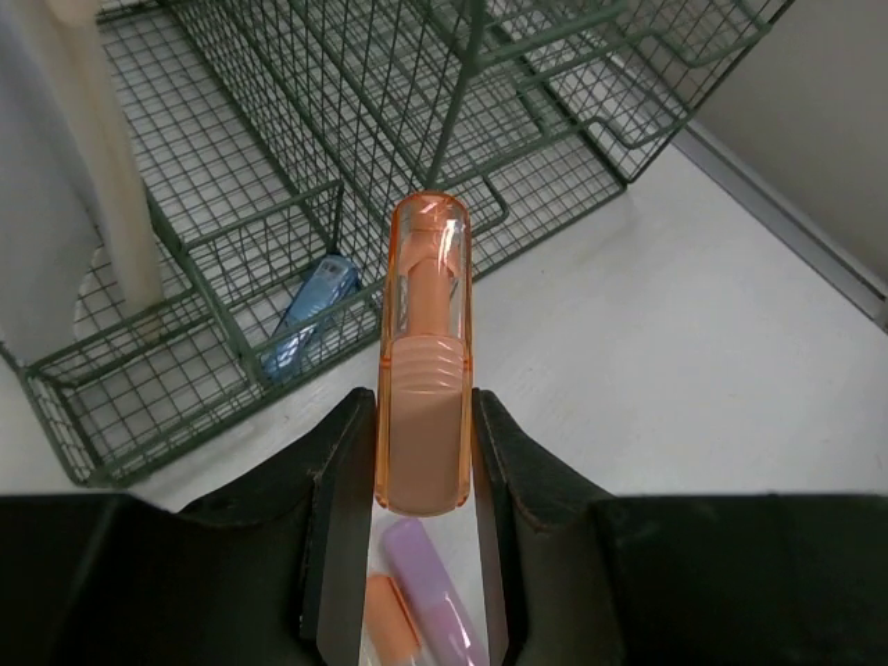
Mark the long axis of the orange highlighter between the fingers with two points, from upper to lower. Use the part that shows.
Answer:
column 425, row 191 and column 423, row 515
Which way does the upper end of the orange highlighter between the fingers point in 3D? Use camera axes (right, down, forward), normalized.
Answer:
[0.00, -1.00, 0.10]
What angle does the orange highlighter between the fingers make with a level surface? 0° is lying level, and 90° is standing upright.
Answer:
15°
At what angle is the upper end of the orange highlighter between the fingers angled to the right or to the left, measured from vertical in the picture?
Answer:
0°
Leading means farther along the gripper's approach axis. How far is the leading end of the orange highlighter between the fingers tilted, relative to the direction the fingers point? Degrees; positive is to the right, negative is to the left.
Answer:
1
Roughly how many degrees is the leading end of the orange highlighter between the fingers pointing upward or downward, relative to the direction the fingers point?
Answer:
34° upward
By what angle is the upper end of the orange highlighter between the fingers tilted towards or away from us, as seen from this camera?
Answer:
4° away from us
